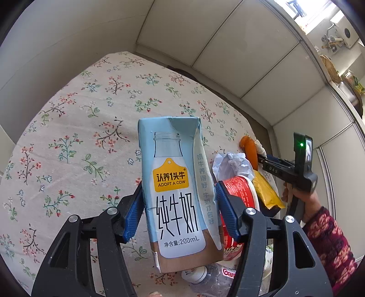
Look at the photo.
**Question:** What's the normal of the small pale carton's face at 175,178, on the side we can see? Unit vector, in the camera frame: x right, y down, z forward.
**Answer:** x=0.23, y=-0.26, z=-0.94

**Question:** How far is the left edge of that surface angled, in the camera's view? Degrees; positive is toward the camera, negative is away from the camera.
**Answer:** 11

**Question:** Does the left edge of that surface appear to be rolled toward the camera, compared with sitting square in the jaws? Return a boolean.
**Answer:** true

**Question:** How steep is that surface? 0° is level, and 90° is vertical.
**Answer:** 16°

